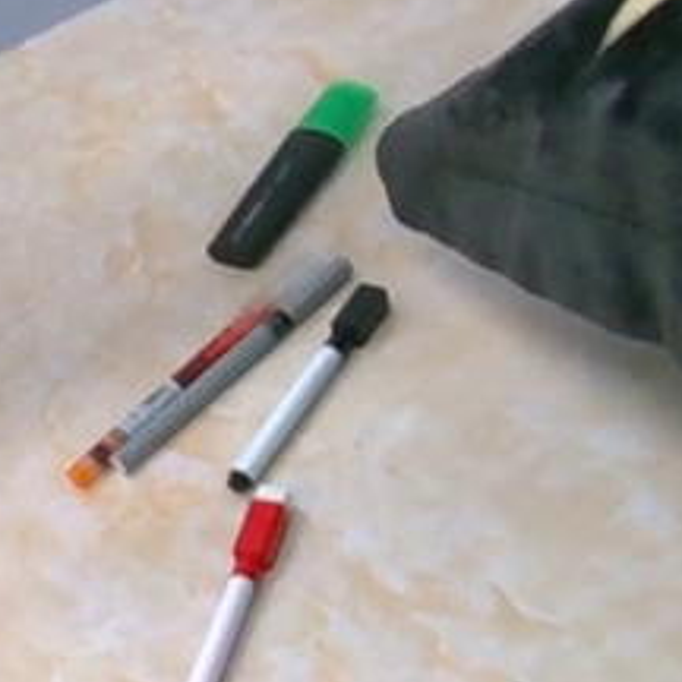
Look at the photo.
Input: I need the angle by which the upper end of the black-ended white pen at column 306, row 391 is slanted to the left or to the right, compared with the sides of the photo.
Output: right by 36 deg
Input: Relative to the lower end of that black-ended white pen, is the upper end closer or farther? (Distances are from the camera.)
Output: farther
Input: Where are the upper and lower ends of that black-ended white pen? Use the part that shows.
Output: column 381, row 287 and column 235, row 490
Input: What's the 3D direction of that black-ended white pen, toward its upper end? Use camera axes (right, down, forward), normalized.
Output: [0.47, -0.71, 0.53]
